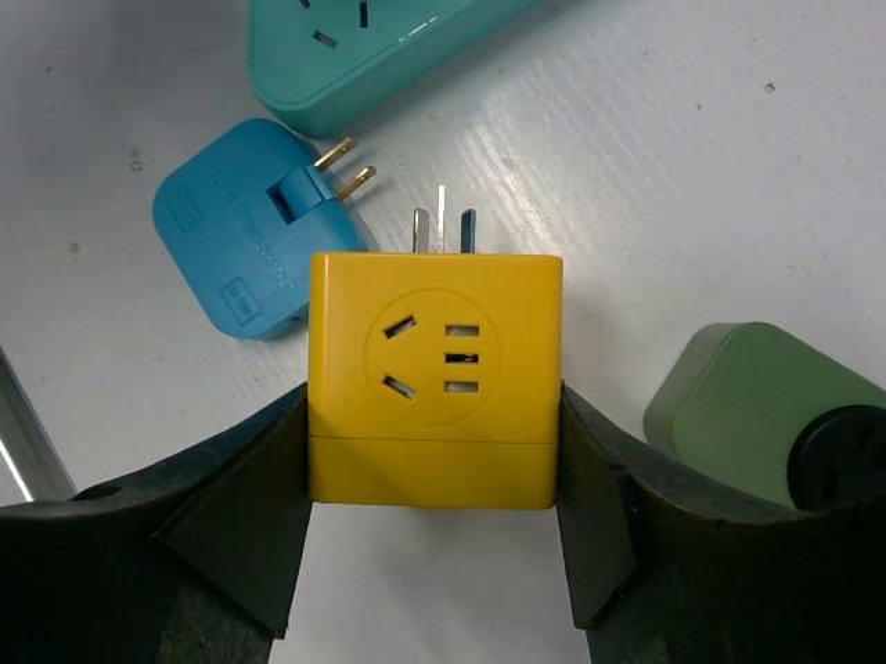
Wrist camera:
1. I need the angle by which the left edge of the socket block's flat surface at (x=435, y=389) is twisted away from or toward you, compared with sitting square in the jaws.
1 deg away
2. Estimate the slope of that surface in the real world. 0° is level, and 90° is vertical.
6 deg
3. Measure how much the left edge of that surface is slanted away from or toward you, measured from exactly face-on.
3 deg away
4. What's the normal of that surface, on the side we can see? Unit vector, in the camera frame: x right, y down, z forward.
(-0.04, 0.01, -1.00)
